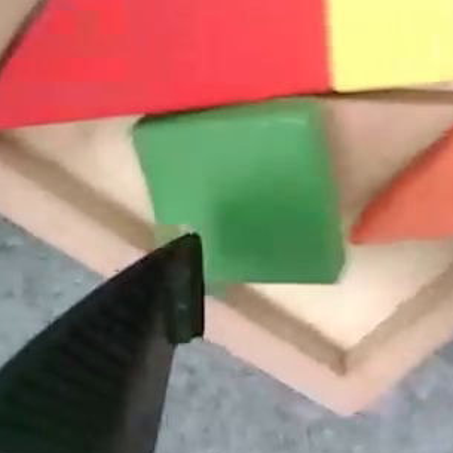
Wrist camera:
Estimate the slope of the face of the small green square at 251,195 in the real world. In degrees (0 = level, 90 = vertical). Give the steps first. Normal (right, down, forward): (-0.31, 0.56, -0.77)
Up: (-0.07, 0.51, -0.86)
Result: 15°
